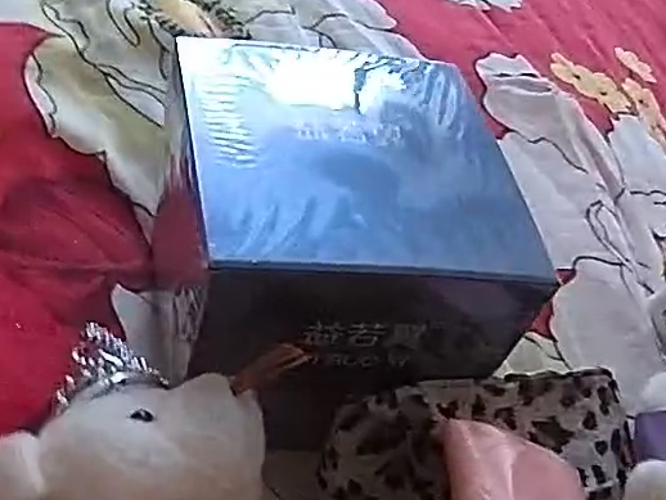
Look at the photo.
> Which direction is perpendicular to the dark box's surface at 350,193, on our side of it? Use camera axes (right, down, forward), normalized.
x=0.26, y=-0.63, z=-0.73
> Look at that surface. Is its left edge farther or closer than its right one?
Closer.
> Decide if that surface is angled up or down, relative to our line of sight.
Up.
